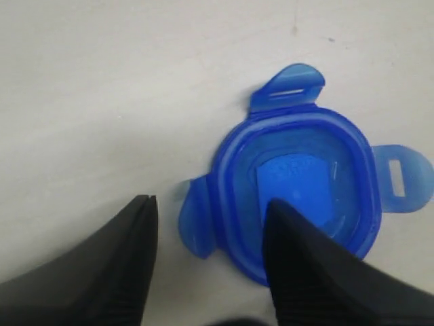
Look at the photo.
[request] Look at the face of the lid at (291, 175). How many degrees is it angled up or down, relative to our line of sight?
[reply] Down by 6°.
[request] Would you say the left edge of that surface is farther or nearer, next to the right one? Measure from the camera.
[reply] Nearer.
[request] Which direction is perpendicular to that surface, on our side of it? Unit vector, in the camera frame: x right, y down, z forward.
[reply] [0.22, 0.06, -0.97]
